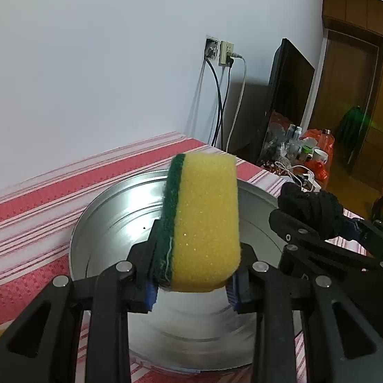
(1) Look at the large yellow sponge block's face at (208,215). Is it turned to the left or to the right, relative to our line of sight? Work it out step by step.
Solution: Normal (right, down, forward): x=0.08, y=-0.43, z=-0.90
Result: To the right.
